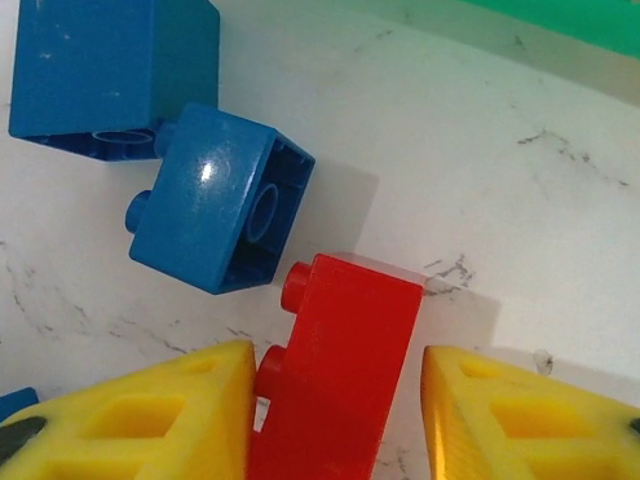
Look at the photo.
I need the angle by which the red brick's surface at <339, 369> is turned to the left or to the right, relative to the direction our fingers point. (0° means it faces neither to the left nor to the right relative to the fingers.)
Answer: 8° left
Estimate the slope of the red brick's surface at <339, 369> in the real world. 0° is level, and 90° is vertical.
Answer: 4°
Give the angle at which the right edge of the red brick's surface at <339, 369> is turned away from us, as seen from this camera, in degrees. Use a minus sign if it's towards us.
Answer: -7
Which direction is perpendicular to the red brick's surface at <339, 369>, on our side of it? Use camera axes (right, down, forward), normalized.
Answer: (-0.16, -0.03, -0.99)
